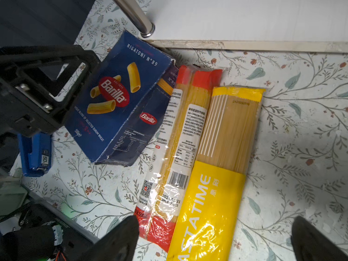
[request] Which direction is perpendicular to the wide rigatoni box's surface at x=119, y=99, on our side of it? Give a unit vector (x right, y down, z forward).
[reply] (-0.48, -0.32, -0.82)
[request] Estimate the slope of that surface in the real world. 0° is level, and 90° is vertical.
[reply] 3 degrees.
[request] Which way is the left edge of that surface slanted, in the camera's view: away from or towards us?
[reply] Away.
